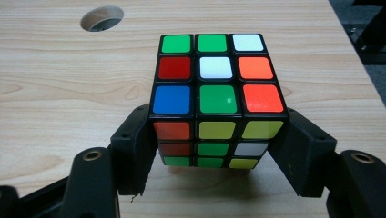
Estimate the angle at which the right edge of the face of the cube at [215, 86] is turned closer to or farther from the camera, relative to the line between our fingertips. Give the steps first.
Normal (right, down, forward): [-0.03, -0.51, -0.86]
Line between the fingertips: [1.00, 0.01, 0.01]
Result: Closer by 2°.

